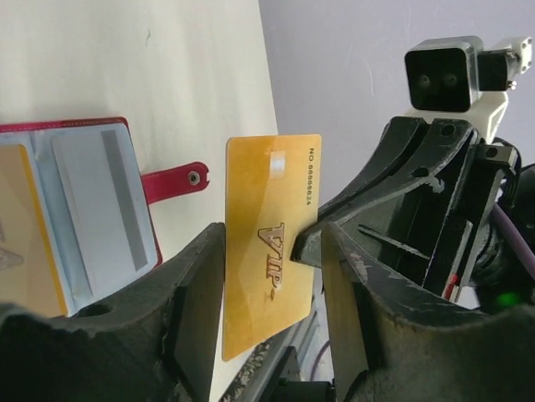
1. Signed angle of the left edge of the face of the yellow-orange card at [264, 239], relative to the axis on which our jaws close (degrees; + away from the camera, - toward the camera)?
-44
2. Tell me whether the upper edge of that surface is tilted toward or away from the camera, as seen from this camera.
toward
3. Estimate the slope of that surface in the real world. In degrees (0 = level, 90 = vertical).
34°
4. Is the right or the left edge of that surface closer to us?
the left edge
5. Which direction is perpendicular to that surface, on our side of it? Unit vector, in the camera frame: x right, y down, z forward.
(0.68, 0.18, -0.71)
